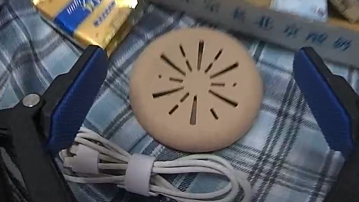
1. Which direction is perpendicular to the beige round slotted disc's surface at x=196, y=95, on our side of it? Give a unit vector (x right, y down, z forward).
[0.00, -0.31, -0.95]
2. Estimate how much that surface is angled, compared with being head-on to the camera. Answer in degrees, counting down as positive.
-19
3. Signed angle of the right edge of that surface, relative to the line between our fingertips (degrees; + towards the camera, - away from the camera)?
-3
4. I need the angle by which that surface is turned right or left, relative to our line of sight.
3 deg right.
